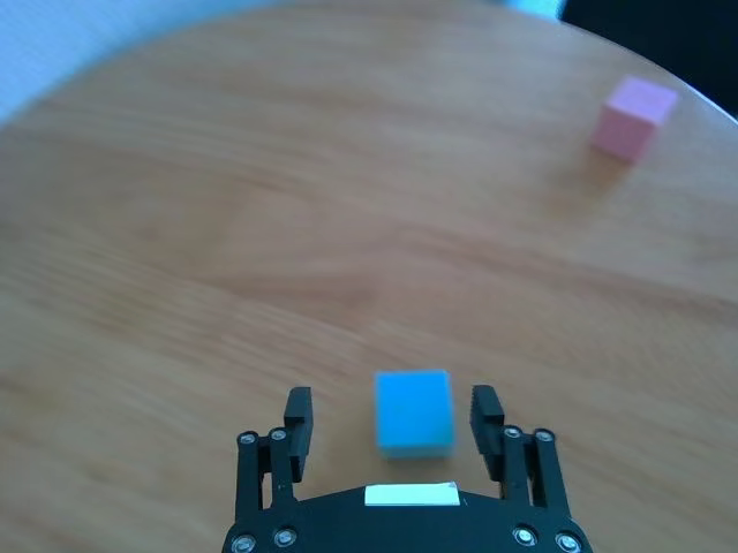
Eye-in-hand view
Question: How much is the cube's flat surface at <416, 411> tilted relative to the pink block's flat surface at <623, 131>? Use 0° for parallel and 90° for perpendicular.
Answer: 88 degrees

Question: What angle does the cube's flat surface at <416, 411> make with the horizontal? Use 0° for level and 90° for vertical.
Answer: 3 degrees

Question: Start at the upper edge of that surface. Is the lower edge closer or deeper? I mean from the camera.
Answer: closer

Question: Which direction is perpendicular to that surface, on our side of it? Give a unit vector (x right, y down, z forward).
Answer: [-0.09, -0.46, -0.88]

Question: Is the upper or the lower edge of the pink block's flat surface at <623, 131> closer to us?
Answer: upper

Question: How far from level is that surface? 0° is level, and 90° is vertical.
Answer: 90 degrees

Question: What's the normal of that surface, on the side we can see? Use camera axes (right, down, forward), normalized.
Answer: [-0.62, 0.71, -0.34]

